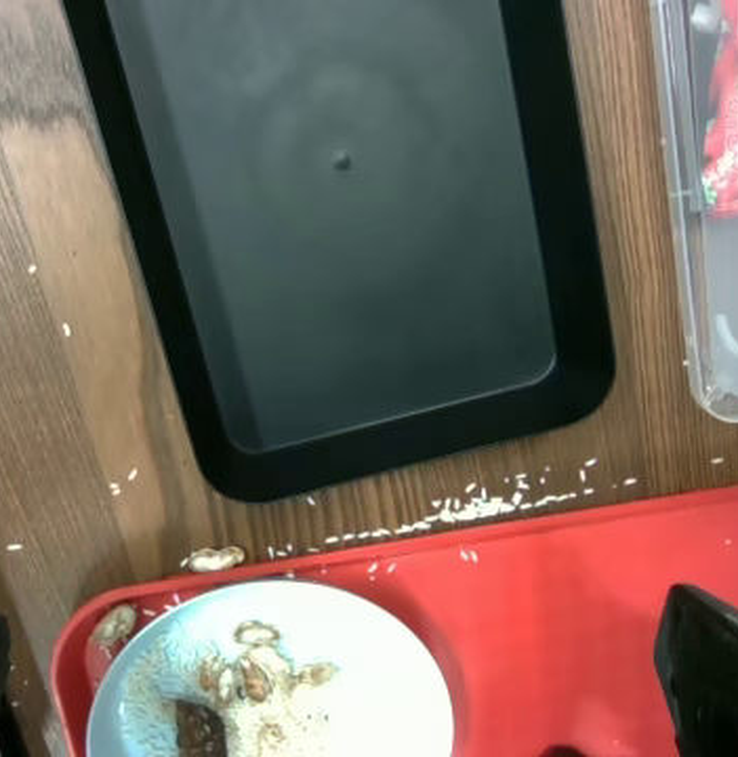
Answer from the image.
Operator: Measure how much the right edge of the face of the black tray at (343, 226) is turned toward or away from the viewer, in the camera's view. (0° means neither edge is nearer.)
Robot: away by 6°
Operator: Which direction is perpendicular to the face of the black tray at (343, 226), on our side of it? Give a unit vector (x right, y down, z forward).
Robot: [0.13, 0.20, -0.97]
